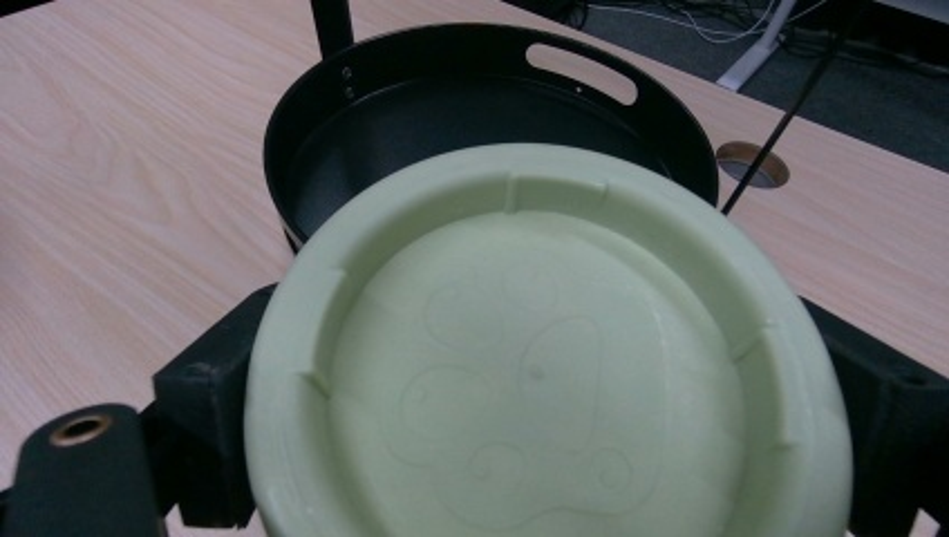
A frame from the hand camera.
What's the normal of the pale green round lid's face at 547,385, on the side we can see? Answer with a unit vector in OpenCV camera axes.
[0.01, -0.41, -0.91]

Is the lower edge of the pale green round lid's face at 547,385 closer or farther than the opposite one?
Closer.

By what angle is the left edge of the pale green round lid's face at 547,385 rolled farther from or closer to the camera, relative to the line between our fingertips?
0°.

